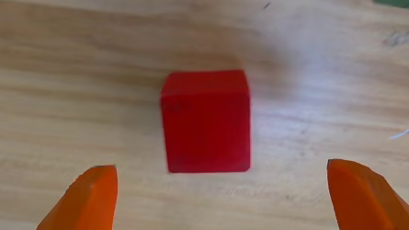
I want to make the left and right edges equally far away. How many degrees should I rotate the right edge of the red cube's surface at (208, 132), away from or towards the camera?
Turn it 1° away from the camera.

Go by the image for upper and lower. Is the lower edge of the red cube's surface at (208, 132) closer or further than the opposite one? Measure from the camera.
Further.

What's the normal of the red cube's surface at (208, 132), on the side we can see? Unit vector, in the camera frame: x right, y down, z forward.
x=-0.03, y=0.33, z=-0.94

